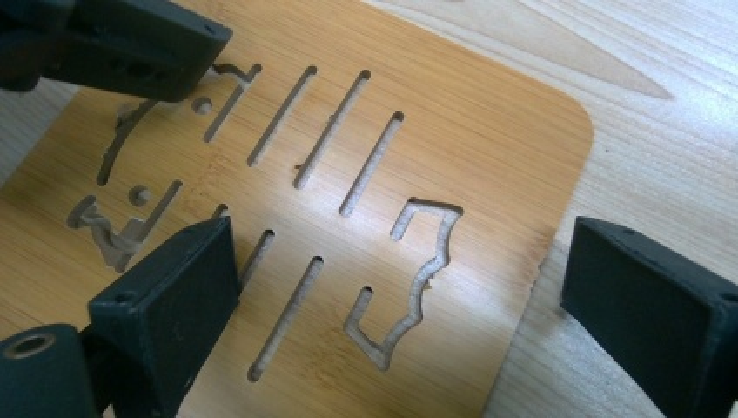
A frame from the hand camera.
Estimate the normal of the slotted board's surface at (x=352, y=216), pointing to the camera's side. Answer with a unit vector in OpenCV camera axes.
[0.00, -0.23, -0.97]
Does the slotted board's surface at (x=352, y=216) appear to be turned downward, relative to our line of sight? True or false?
false
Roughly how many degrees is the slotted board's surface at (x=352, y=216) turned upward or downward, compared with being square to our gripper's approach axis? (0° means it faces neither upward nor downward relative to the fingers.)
31° upward
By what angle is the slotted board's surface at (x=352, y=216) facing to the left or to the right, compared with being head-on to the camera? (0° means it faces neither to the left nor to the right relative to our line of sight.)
2° to the left
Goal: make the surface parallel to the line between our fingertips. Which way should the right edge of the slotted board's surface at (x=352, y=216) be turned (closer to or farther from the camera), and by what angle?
0°
